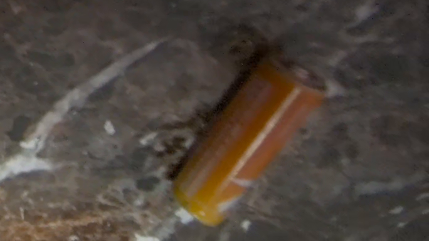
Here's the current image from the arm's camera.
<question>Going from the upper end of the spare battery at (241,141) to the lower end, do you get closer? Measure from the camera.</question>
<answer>no</answer>
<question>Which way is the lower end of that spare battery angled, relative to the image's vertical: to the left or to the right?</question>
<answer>to the left</answer>
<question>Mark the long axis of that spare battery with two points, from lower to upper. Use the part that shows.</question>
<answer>(187,212) and (298,66)</answer>
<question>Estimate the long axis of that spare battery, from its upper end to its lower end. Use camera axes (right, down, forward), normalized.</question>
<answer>x=-0.51, y=0.74, z=0.44</answer>
